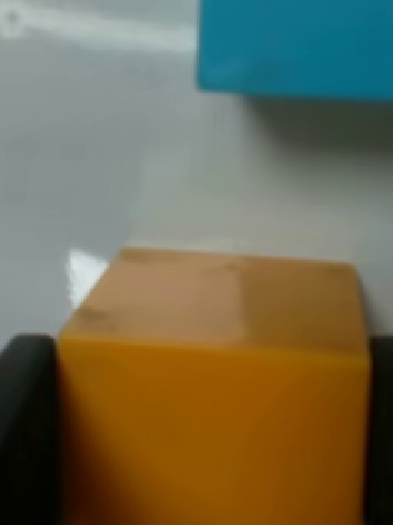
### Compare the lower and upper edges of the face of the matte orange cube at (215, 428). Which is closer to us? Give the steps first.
Normal (right, down, forward): x=-0.11, y=0.26, z=-0.96
Result: the upper edge

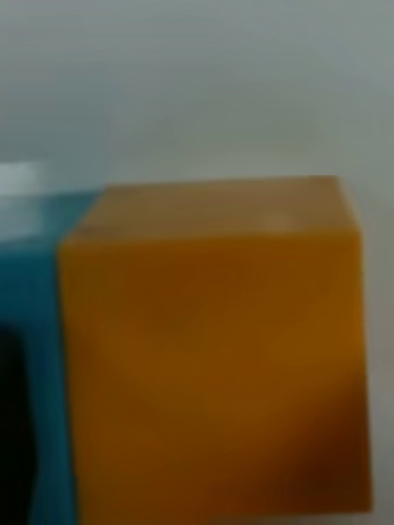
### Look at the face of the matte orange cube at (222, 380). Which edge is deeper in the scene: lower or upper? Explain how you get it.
Normal (right, down, forward): x=-0.01, y=0.25, z=-0.97
Result: the lower edge

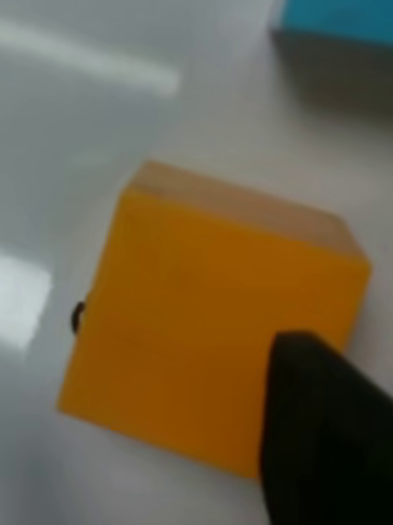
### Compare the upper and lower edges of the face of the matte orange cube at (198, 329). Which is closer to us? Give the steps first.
Normal (right, down, forward): x=-0.06, y=0.21, z=-0.98
Result: the upper edge

